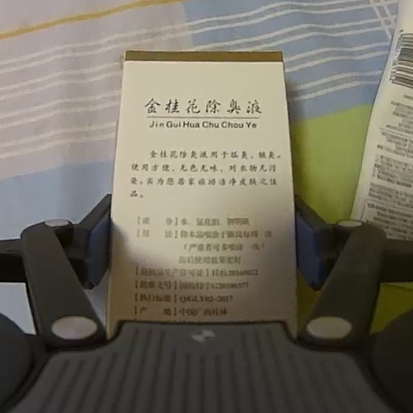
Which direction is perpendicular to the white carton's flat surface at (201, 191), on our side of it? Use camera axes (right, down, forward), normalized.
x=0.01, y=-0.18, z=-0.98

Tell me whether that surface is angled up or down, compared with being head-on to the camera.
Up

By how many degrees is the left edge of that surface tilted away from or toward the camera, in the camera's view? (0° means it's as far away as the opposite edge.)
0°

